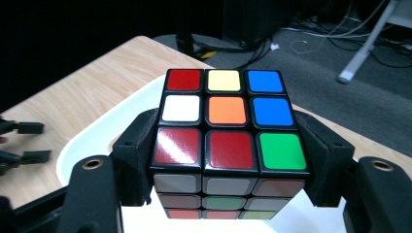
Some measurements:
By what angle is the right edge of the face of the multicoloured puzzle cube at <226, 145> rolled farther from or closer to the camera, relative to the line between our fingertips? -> 1 degree farther.
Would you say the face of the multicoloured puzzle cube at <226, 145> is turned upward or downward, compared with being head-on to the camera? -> Up.
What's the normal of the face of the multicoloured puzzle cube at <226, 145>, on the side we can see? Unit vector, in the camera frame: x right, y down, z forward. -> (0.02, -0.60, -0.80)
